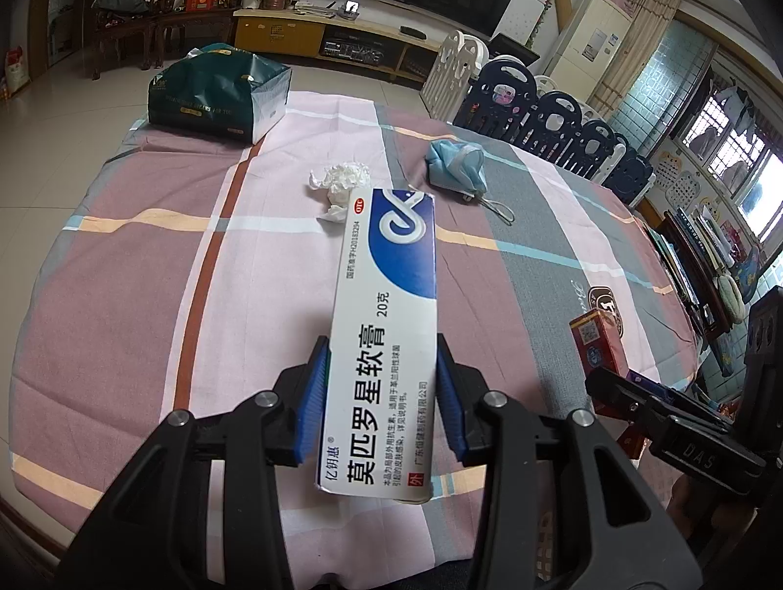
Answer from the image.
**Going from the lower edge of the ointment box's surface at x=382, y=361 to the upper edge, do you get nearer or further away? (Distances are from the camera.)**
further away

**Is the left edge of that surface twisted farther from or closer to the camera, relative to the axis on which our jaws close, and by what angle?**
0 deg

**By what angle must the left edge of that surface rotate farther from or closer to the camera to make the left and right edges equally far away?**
turn it farther from the camera by 1 deg

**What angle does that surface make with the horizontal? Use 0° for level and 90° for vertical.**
19 deg

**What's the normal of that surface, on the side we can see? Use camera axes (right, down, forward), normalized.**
x=0.05, y=-0.39, z=-0.92

